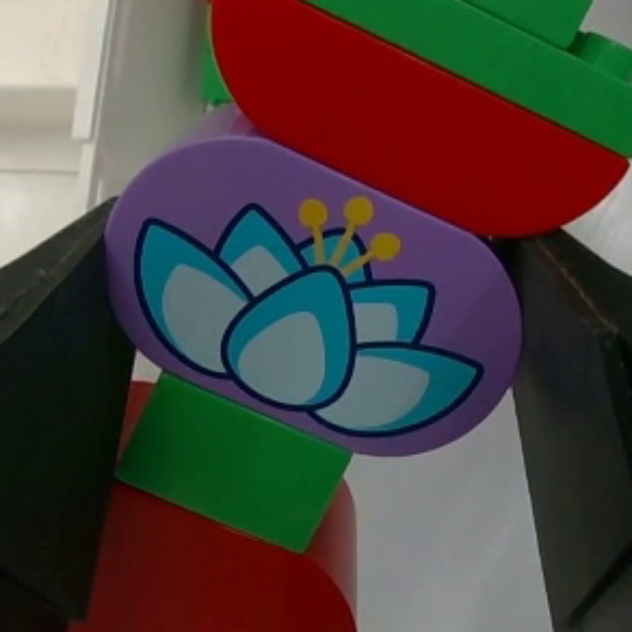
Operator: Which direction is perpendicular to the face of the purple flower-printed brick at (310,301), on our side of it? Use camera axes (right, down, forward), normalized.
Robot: (-0.05, 0.47, -0.88)
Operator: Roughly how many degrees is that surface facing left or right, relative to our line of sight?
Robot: 4° left
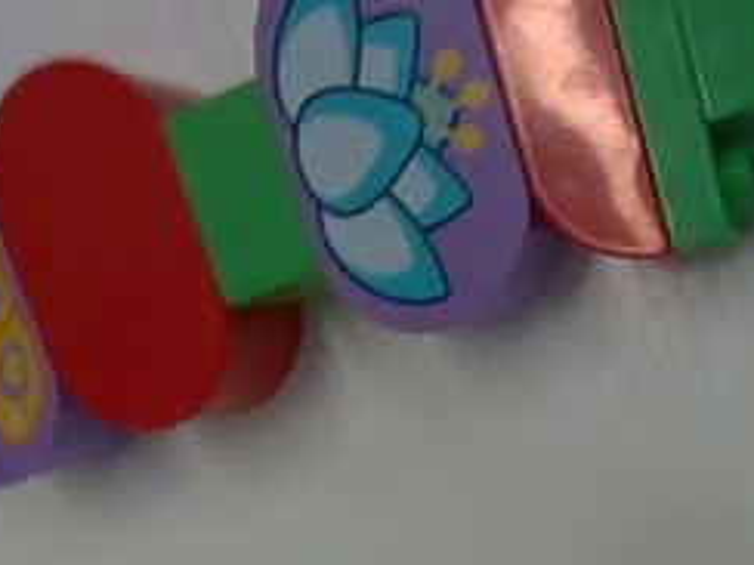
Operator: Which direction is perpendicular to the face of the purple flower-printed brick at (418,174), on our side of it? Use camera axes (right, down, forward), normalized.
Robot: (-0.34, 0.01, -0.94)
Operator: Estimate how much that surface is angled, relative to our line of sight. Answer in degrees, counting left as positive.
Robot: 18
